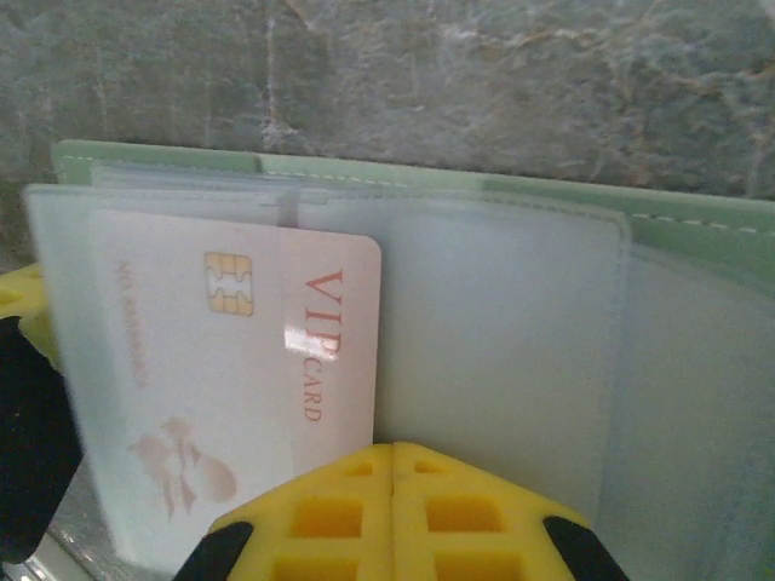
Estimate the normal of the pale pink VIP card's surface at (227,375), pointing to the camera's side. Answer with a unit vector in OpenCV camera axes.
(-0.28, 0.32, -0.90)

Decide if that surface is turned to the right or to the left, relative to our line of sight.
to the left

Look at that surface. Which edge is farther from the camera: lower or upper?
the lower edge

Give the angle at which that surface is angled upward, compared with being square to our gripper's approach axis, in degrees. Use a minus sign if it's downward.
7

